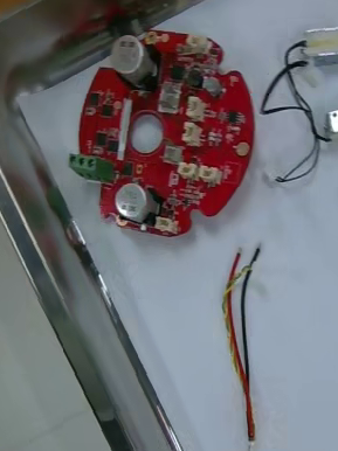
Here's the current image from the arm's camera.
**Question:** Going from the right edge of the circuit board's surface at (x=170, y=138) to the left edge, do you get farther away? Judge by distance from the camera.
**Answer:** Yes.

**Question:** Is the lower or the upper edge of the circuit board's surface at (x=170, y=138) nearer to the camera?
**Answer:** Lower.

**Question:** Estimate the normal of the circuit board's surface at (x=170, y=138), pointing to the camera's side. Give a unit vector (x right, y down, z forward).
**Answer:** (-0.42, -0.14, -0.90)

